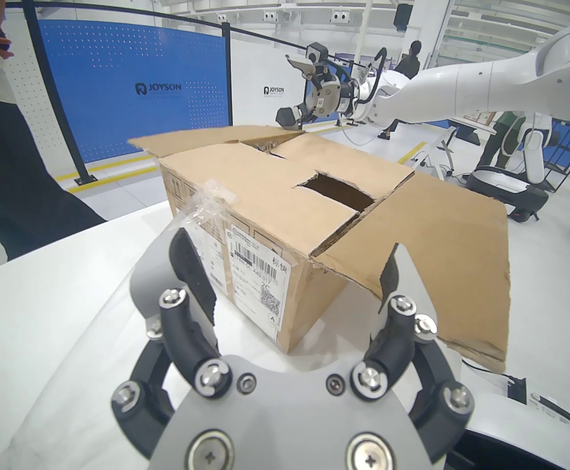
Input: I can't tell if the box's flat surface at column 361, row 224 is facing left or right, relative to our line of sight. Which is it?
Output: right
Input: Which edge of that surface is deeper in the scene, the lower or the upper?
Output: upper
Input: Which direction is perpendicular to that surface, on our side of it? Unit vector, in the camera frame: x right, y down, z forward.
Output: (0.09, -0.76, -0.64)
